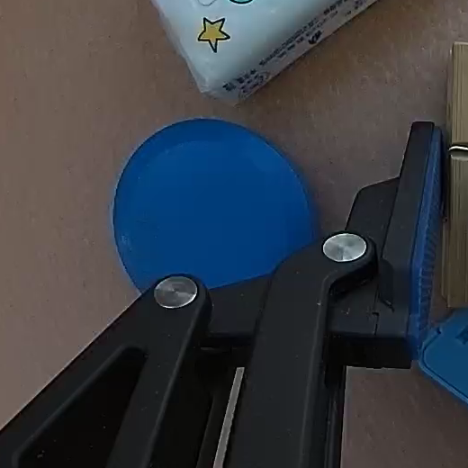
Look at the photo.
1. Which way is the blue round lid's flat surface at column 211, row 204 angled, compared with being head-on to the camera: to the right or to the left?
To the left
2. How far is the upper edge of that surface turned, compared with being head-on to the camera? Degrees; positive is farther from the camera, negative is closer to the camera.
-1
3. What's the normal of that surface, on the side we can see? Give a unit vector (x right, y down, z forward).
[-0.29, 0.07, -0.96]
